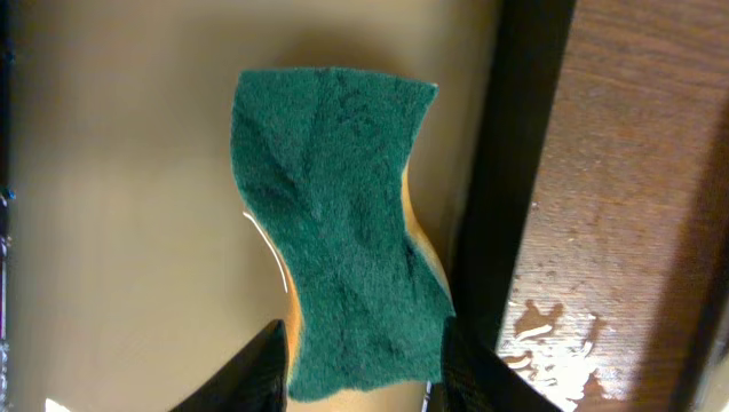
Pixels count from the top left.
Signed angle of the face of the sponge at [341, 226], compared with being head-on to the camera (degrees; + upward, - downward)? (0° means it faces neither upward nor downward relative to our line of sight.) -12
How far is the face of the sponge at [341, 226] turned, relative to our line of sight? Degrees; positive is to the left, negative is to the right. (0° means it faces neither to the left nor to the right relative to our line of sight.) -4
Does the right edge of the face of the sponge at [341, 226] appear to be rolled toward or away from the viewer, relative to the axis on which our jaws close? away
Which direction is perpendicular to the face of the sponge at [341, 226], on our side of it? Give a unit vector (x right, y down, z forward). [0.14, 0.15, -0.98]
